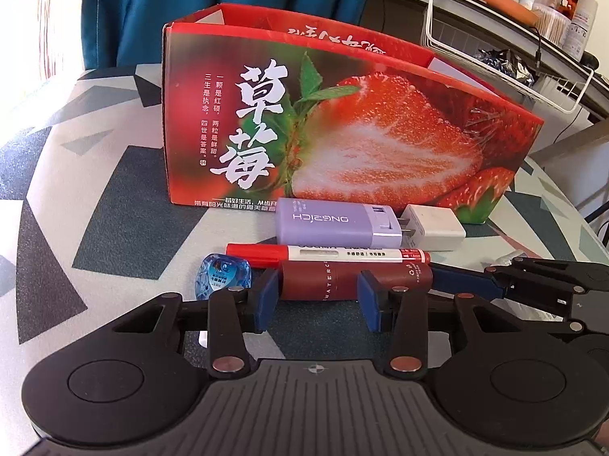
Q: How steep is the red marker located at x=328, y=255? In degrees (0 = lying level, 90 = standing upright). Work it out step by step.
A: Ends: right x=429, y=254; left x=226, y=252
Axis, left to right (right, down, forward): [0.97, 0.04, 0.22]
Up: [0.20, -0.69, -0.69]
Result: 1 degree.
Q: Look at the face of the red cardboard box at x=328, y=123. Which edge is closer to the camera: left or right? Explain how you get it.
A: Normal (right, down, forward): [0.13, 0.70, -0.70]
Result: Left.
